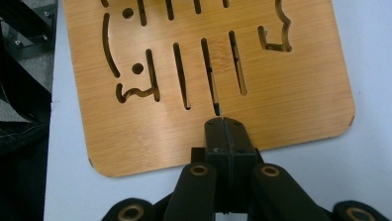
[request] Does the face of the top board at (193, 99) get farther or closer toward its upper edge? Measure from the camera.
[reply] Farther.
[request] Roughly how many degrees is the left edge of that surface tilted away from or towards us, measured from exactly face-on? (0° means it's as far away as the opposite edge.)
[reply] Away by 7 degrees.
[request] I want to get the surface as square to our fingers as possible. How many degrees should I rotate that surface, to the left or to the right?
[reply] Turn it right by 6 degrees.
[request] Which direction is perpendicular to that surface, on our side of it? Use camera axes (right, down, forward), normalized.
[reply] [-0.10, -0.20, -0.98]
